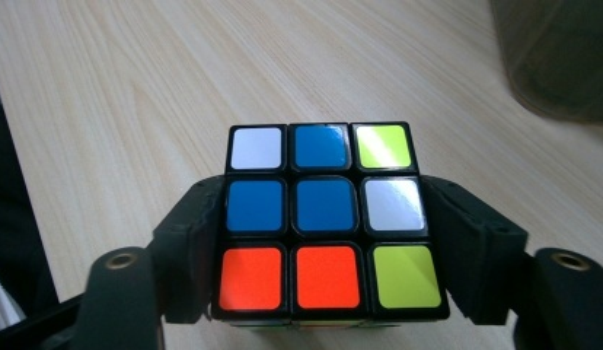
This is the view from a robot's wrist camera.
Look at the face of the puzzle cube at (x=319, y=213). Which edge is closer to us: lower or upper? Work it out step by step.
Normal (right, down, forward): [-0.02, -0.46, -0.89]
Result: lower
